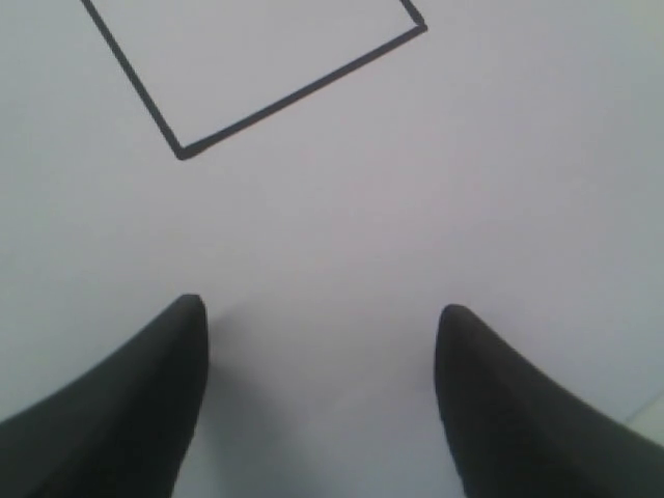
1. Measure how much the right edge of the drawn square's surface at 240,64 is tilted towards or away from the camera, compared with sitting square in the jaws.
away from the camera by 1 degree
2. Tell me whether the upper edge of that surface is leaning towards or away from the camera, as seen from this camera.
away from the camera
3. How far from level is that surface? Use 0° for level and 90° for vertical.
0 degrees
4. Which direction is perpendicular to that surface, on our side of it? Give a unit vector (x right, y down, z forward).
x=0.05, y=-0.23, z=-0.97
